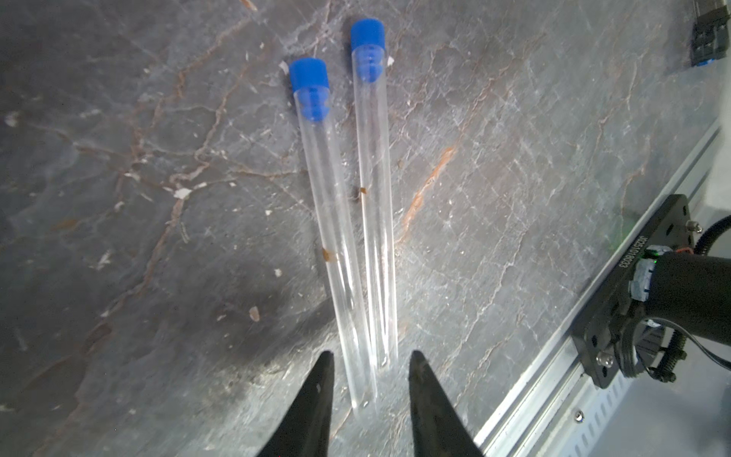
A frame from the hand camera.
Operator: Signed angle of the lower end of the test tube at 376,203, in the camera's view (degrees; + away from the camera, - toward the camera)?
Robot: 4
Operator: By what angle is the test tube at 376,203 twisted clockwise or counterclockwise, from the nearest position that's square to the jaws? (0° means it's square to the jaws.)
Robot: 4° counterclockwise
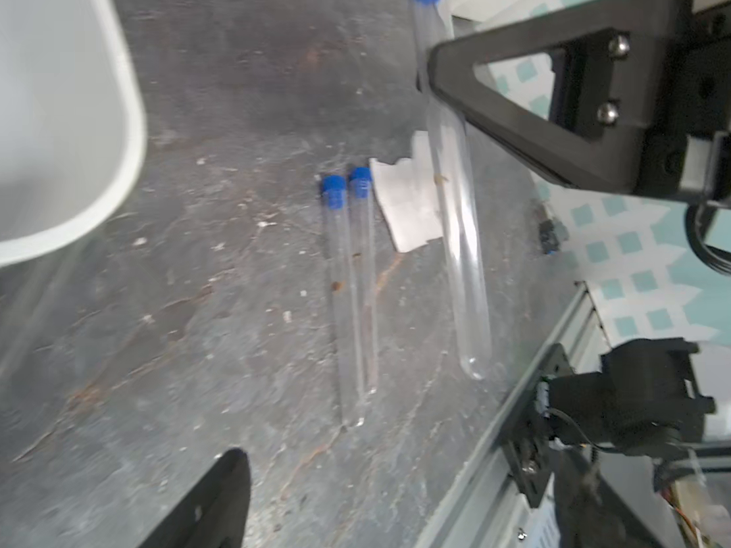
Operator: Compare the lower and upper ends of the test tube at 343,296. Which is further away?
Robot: upper
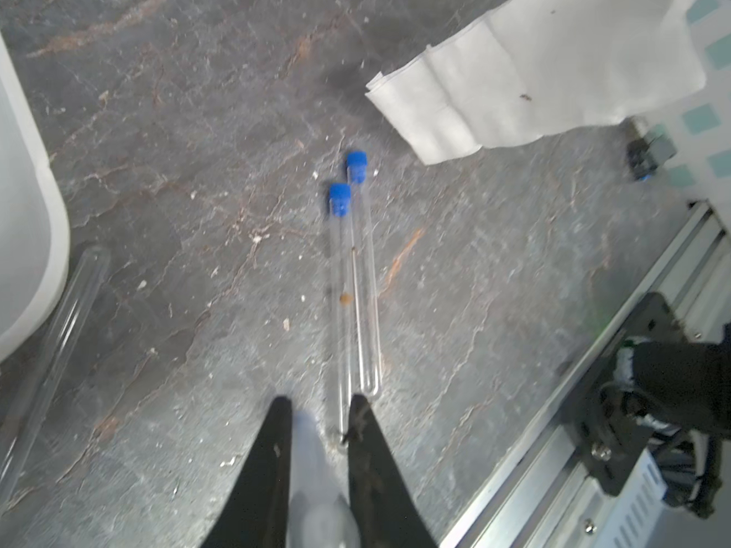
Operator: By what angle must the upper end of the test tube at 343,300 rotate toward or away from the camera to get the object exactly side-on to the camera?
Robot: turn it 5° toward the camera
